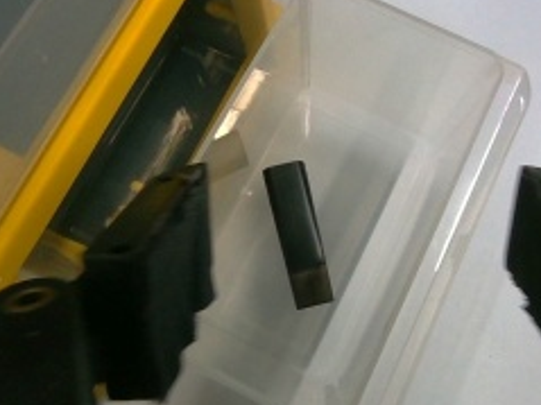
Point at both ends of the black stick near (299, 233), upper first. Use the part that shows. (282, 164) and (316, 305)
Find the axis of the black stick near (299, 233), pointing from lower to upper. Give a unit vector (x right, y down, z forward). [-0.23, -0.97, 0.13]
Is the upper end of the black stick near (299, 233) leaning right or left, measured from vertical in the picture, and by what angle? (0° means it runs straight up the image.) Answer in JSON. {"direction": "left", "degrees": 14}
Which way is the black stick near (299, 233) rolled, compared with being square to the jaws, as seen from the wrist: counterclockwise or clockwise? counterclockwise
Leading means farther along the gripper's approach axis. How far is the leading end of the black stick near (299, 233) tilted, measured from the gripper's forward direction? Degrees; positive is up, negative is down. 64
